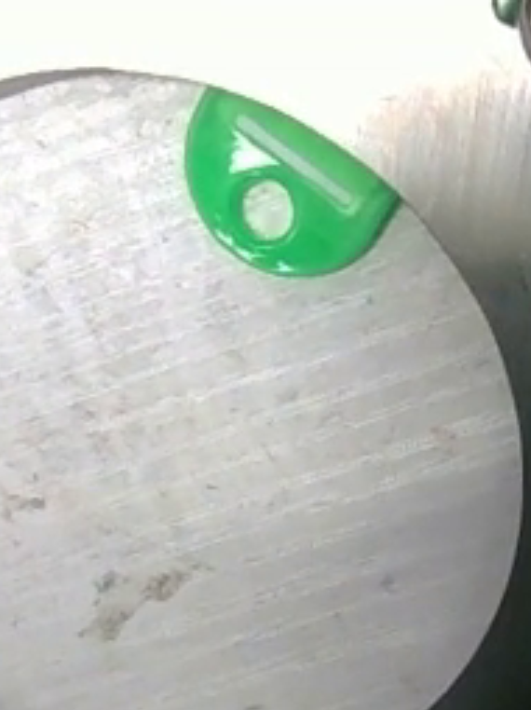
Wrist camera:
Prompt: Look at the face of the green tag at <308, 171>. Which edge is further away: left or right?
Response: left

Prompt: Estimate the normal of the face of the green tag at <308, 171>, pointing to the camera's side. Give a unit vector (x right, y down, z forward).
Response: (-0.24, 0.23, -0.94)

